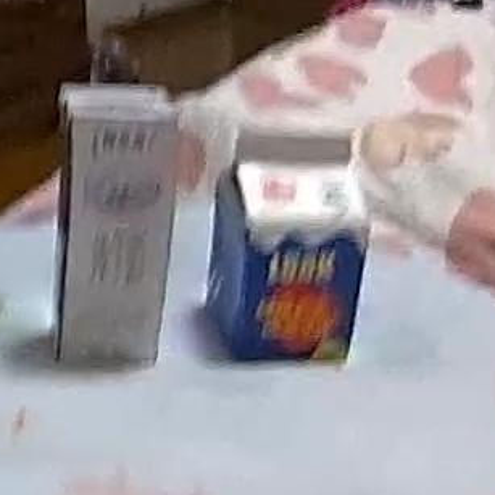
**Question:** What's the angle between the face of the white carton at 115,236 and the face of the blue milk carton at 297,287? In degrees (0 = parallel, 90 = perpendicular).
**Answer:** 1 degree

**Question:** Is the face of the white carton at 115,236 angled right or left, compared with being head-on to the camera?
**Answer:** right

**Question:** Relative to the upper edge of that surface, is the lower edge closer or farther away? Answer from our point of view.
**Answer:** farther away

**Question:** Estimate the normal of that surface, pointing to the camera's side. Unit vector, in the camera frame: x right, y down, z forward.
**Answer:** x=0.29, y=0.38, z=-0.88

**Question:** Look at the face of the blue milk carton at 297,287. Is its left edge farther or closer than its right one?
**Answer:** closer

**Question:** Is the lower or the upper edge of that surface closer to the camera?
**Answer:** upper

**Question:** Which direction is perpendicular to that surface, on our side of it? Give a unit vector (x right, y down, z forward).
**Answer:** x=0.27, y=0.38, z=-0.89

